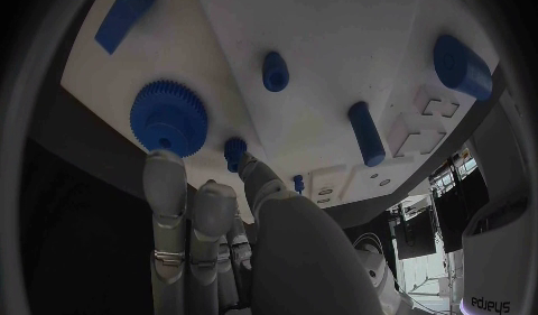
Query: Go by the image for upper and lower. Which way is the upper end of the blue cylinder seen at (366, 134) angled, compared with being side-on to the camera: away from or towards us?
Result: Away.
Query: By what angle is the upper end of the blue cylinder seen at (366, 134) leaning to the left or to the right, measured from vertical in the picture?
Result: 22° left.
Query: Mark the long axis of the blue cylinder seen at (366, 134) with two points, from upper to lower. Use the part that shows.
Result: (354, 105) and (378, 164)
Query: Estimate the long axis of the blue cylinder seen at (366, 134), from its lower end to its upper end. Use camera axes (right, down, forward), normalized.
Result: [-0.15, -0.83, 0.54]
